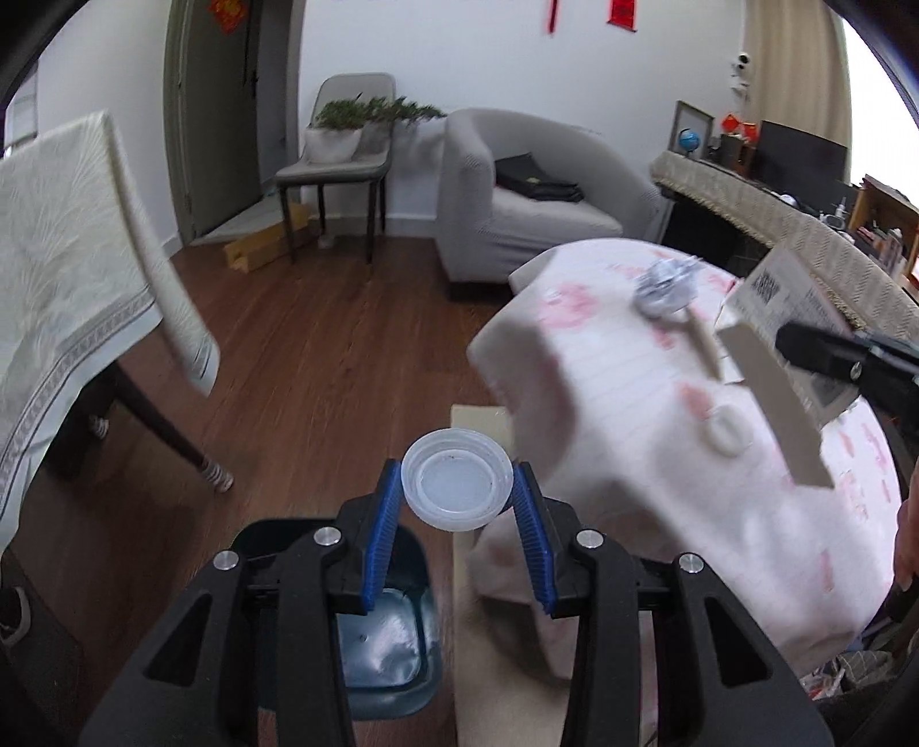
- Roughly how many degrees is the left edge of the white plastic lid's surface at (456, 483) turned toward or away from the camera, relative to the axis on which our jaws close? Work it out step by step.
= Normal (right, down, forward): [-0.01, -0.54, -0.84]
Line between the fingertips: [1.00, 0.01, 0.02]
Result: Away from the camera by 2°.
